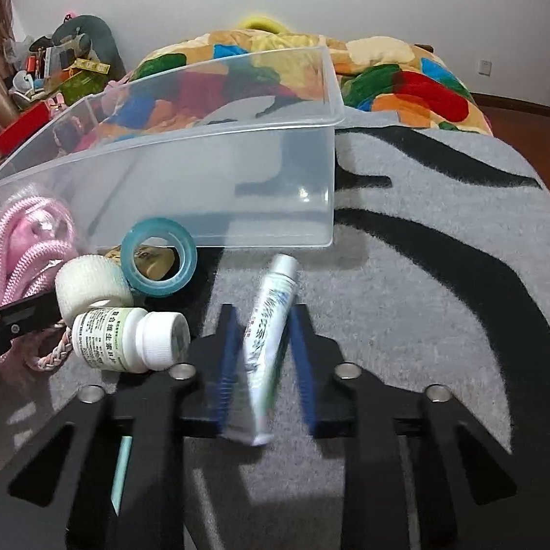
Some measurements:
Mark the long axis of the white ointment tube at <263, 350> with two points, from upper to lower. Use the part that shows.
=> <284, 254> and <240, 444>
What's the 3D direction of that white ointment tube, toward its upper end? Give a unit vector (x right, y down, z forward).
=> (0.19, -0.85, 0.49)
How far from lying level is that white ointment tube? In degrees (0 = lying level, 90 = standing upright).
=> 5°.
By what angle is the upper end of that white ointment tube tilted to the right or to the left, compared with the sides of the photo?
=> 13° right.
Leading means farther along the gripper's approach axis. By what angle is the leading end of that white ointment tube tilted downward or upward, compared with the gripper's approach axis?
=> 39° up.
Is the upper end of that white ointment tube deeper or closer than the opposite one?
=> Deeper.
